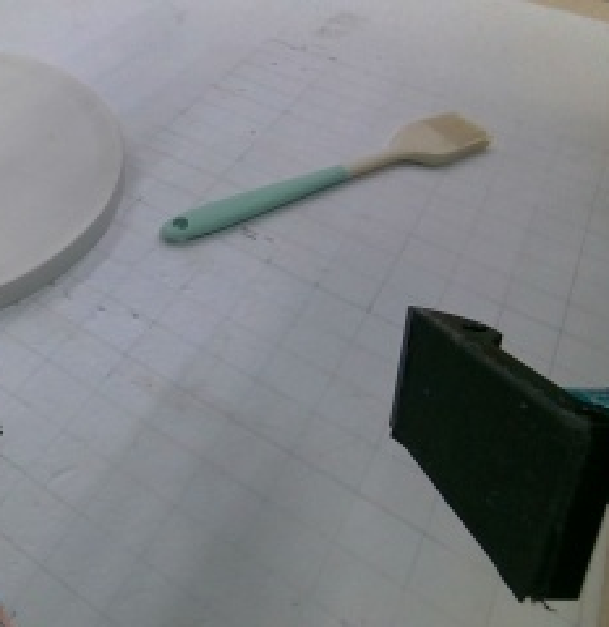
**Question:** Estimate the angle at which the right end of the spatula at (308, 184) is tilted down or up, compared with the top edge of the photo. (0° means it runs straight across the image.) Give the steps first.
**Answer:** Ends: right (484, 121); left (161, 236)
Result: Up by 20°.

